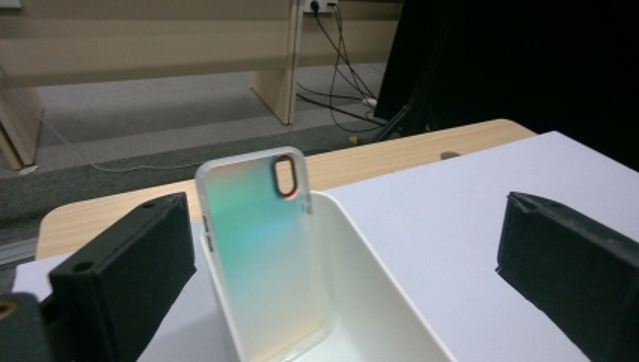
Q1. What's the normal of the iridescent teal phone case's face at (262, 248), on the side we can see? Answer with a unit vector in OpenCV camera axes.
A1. [0.57, 0.25, -0.78]

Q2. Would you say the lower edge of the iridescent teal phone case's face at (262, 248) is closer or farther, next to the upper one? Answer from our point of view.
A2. farther

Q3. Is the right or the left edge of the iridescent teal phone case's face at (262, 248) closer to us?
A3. the left edge

